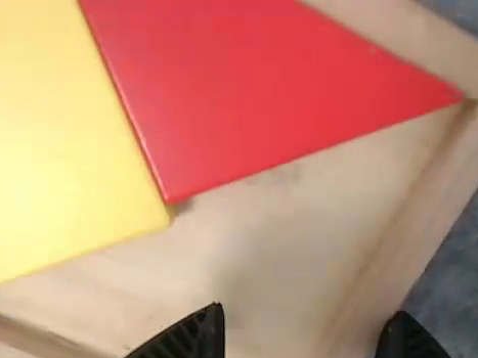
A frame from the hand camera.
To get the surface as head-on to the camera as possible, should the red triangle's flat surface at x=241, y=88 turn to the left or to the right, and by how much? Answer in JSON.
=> {"turn": "right", "degrees": 3}
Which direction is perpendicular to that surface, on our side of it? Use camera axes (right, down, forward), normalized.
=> [-0.05, 0.20, -0.98]
